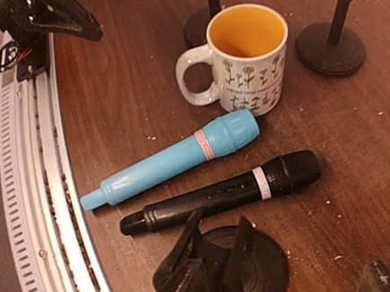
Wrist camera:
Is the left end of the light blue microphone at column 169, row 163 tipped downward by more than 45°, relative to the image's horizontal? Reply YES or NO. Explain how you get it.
Ends: left column 82, row 206; right column 256, row 120
Result: NO
